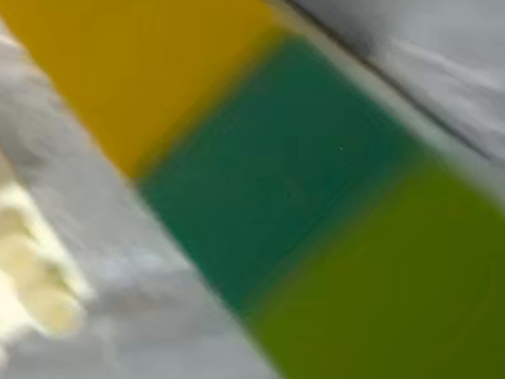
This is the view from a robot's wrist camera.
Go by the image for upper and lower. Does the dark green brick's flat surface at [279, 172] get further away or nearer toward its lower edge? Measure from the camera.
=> Nearer.
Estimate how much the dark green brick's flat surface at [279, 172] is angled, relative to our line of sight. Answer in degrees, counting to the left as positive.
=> 26
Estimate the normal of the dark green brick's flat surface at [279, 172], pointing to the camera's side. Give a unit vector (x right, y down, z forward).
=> (-0.43, -0.27, -0.86)
